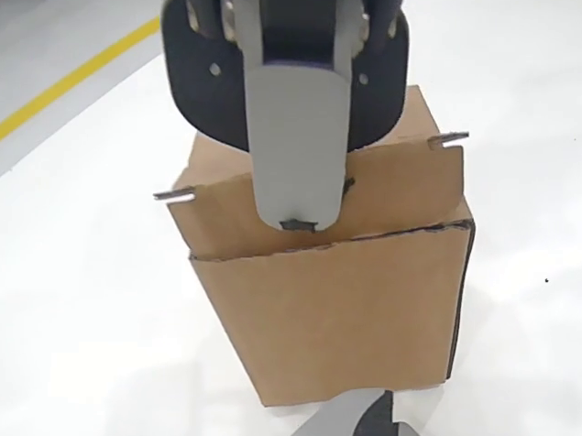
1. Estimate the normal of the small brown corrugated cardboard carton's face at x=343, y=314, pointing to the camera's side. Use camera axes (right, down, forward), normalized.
[-0.02, 0.48, -0.88]
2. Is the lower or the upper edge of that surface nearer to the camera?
upper
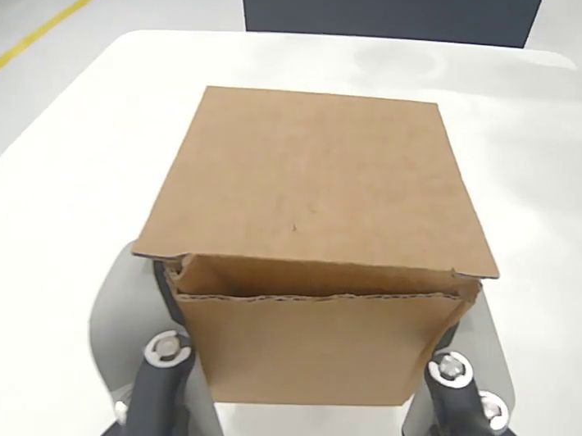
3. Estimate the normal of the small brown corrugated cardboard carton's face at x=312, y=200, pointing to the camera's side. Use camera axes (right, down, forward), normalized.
[0.03, -0.73, -0.68]
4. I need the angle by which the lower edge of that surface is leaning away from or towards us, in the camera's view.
towards by 50 degrees
